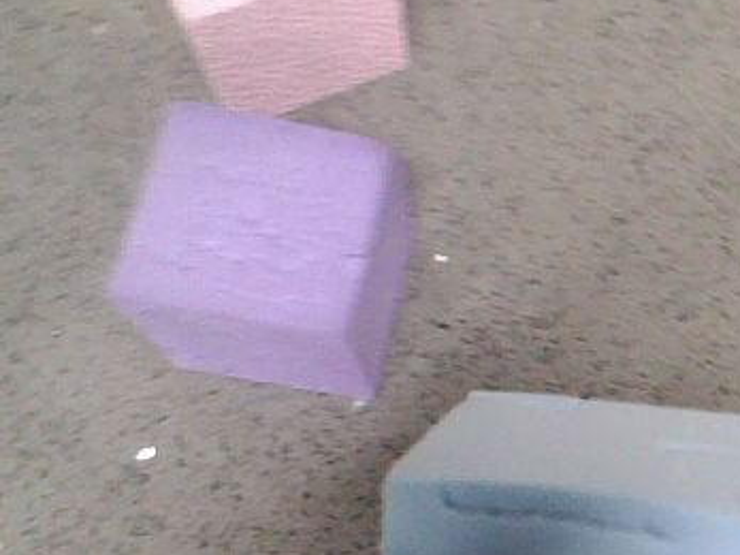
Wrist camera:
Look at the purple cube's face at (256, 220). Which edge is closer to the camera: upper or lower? The lower edge
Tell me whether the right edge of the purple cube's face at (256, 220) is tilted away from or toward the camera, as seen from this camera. Toward the camera
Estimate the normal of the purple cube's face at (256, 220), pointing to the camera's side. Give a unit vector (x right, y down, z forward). x=-0.09, y=-0.37, z=-0.92
